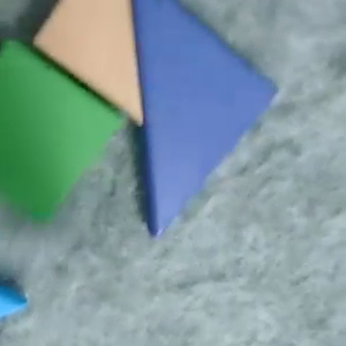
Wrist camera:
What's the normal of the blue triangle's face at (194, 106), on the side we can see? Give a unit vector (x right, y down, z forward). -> x=0.33, y=0.18, z=-0.93
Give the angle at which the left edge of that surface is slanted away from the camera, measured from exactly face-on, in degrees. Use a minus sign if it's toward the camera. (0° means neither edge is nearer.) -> -21
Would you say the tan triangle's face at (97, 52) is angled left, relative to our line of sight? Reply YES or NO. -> NO
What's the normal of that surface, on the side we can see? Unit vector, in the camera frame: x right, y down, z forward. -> x=0.34, y=0.10, z=-0.94
